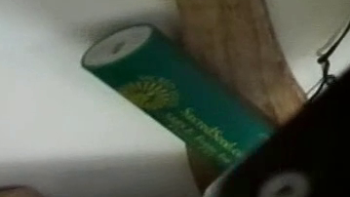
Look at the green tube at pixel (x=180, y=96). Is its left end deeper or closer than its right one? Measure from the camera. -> closer
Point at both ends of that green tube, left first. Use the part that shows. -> (x=105, y=33) and (x=252, y=156)
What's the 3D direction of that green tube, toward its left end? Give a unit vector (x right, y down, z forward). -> x=-0.61, y=-0.56, z=-0.56
